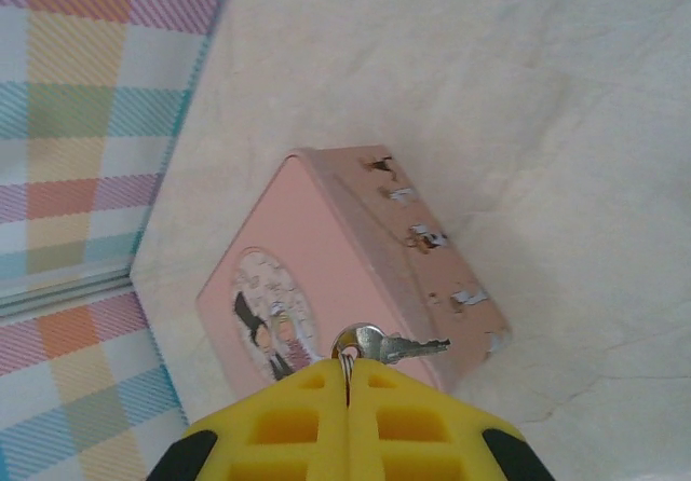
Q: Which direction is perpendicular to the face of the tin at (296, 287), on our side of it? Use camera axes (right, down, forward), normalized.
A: [-0.70, 0.21, -0.68]
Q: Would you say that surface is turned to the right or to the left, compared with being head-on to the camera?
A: To the left
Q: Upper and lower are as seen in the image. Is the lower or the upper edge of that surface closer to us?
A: The upper edge
